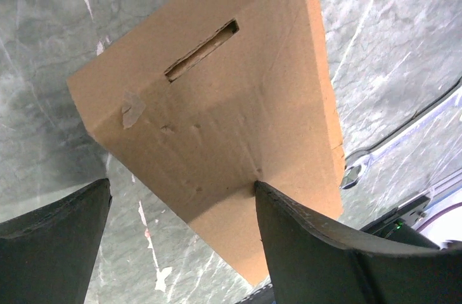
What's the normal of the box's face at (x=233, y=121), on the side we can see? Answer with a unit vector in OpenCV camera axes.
(0.51, 0.52, -0.69)
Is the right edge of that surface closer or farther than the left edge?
farther
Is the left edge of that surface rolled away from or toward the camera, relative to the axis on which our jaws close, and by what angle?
toward the camera by 25 degrees
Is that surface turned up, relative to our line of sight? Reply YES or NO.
NO
